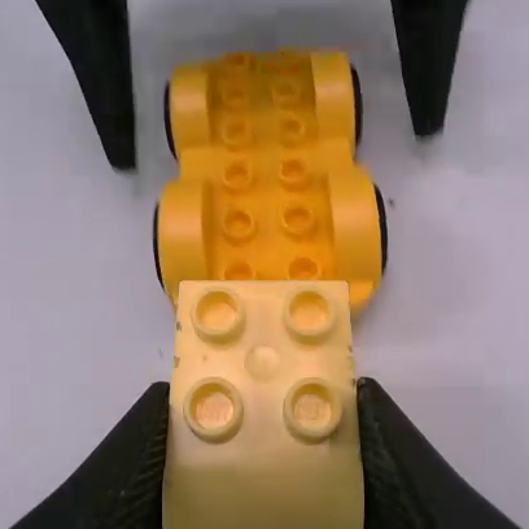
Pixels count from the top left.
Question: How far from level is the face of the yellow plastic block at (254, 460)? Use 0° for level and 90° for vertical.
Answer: 8°.

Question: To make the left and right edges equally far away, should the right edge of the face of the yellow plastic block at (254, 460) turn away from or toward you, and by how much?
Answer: Turn it away from me by 2°.

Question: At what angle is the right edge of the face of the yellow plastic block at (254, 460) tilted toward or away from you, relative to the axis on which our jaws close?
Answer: 0°.

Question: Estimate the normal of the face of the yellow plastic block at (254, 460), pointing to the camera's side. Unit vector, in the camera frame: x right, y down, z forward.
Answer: x=-0.01, y=-0.34, z=-0.94

